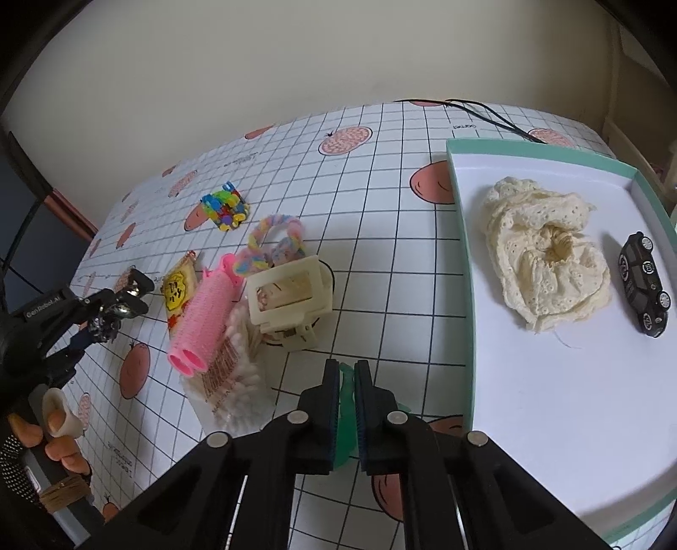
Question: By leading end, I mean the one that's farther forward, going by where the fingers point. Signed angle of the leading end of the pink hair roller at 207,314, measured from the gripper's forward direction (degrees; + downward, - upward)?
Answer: -22

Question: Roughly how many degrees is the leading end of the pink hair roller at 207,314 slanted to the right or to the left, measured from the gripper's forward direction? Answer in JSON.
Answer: {"direction": "left", "degrees": 6}

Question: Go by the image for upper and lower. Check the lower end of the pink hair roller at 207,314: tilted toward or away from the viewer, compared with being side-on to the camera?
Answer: Toward.

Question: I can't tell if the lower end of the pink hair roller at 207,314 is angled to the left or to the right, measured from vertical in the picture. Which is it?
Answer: Left.

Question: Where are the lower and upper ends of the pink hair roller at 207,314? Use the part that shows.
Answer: 183,374 and 235,255

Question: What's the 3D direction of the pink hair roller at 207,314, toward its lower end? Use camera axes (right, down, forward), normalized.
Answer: [0.09, 0.52, -0.85]

